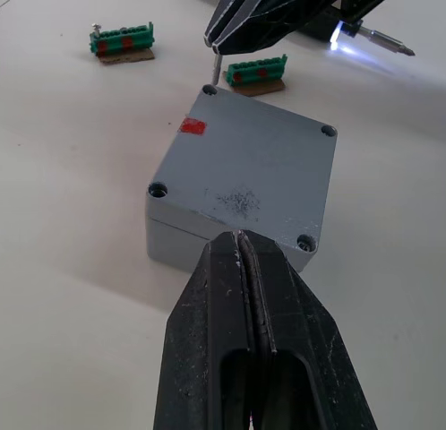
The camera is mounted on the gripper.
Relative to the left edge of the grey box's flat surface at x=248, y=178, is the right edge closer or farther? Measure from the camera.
farther
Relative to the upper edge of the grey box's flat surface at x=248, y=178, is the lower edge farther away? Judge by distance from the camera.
no
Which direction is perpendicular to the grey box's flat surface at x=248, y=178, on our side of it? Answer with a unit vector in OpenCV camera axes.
(0.19, -0.52, -0.83)
